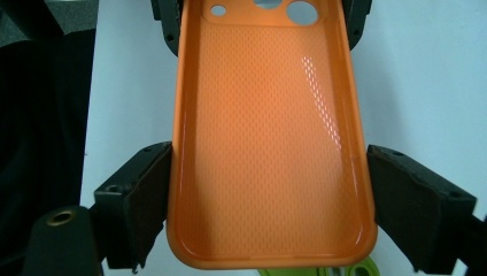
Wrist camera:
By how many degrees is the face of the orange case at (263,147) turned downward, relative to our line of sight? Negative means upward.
-16
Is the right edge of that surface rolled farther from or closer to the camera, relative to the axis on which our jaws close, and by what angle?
Farther by 1 deg
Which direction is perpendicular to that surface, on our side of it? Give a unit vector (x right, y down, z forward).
x=0.03, y=-0.31, z=-0.95
